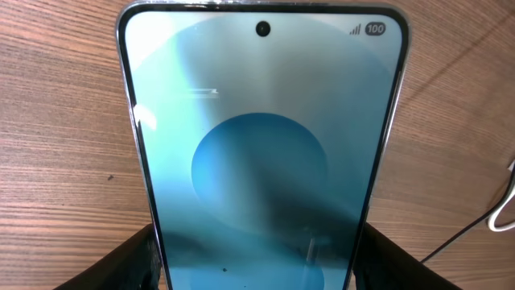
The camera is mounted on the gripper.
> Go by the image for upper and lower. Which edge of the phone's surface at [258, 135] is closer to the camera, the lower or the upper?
The upper edge.
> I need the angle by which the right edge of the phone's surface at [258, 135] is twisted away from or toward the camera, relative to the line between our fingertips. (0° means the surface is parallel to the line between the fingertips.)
1° away from the camera.
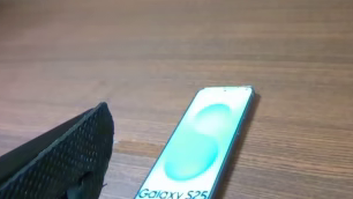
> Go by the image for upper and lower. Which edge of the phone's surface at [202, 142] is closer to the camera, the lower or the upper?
The lower edge.
